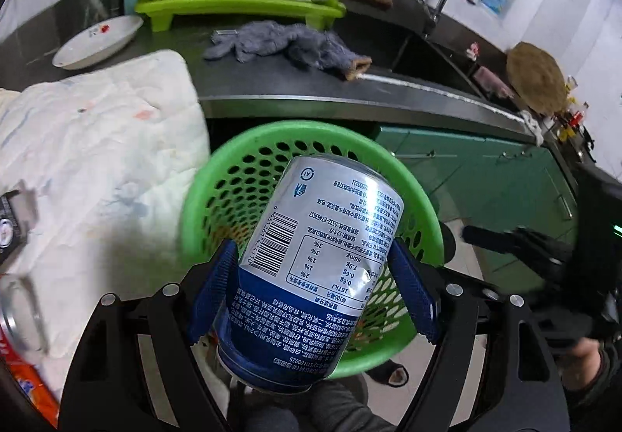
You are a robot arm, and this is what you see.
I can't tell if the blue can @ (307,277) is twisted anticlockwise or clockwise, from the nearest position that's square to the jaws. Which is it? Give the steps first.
Ends: upper (354,160); lower (254,388)
Axis, lower to upper (right, down, forward): [0.39, -0.89, 0.22]
Fingers: [0.00, -0.41, 0.91]
Result: Clockwise
